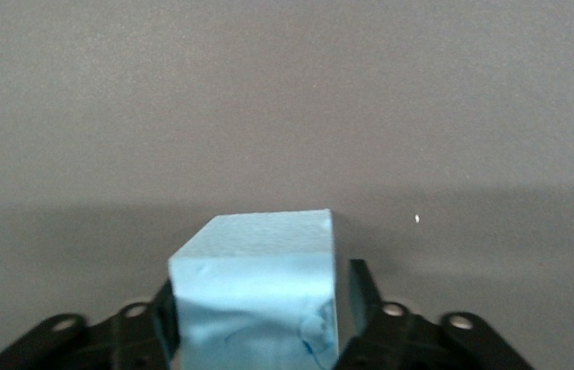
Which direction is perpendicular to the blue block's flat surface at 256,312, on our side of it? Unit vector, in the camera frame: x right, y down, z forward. (-0.07, 0.17, -0.98)
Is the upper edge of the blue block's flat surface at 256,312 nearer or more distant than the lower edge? Nearer.
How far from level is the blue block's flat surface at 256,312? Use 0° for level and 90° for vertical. 0°.
